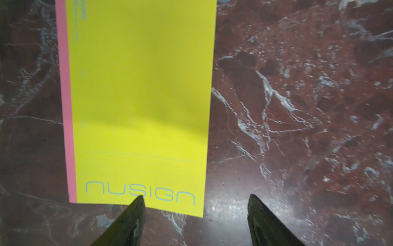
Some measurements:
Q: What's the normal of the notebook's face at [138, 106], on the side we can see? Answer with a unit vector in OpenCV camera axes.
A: x=-0.01, y=0.13, z=-0.99
